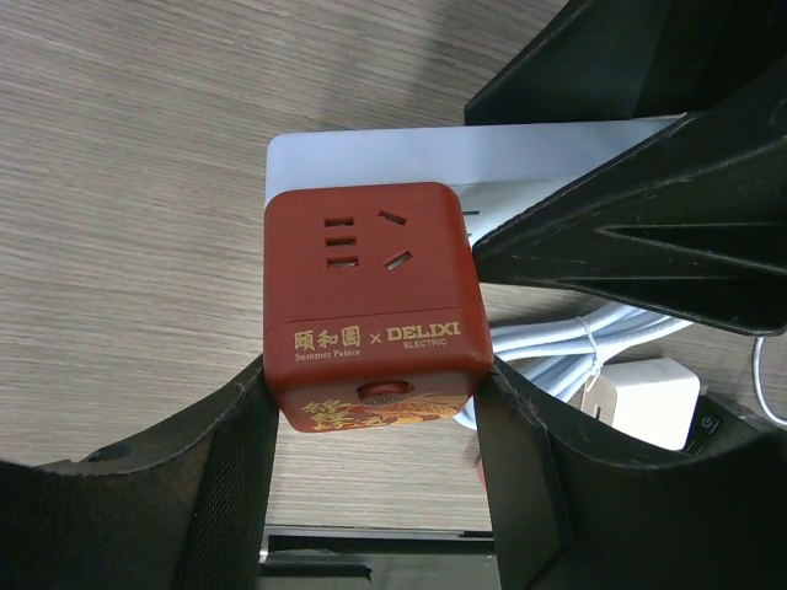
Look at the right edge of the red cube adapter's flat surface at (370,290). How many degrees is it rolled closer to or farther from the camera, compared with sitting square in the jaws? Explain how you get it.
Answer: Normal (right, down, forward): (0.03, -0.47, -0.88)
Line between the fingertips: (1.00, 0.00, 0.01)
Result: 1° farther.
